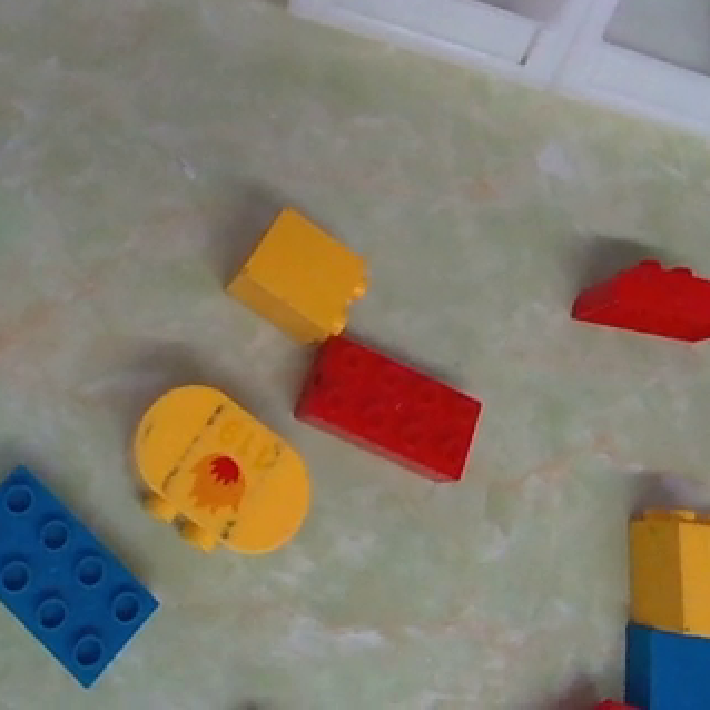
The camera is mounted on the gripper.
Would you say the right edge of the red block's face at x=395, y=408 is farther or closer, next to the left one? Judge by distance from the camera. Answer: farther
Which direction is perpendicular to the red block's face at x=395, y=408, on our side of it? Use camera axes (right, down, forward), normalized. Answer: [0.33, -0.16, -0.93]
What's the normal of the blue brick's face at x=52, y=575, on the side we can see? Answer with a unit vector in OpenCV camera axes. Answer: [0.31, -0.10, -0.94]
